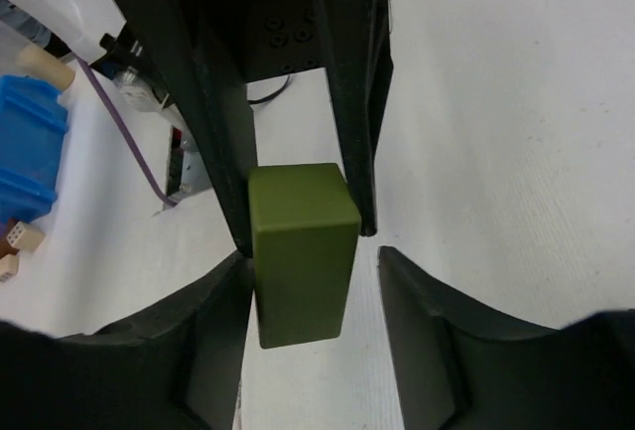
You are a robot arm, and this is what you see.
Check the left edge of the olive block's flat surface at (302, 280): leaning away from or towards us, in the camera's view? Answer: towards
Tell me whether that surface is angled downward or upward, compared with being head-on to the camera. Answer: down
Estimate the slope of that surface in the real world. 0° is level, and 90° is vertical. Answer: 72 degrees
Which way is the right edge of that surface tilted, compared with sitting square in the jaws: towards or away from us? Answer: away
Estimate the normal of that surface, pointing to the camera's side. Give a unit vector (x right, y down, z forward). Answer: [0.15, 0.64, -0.75]
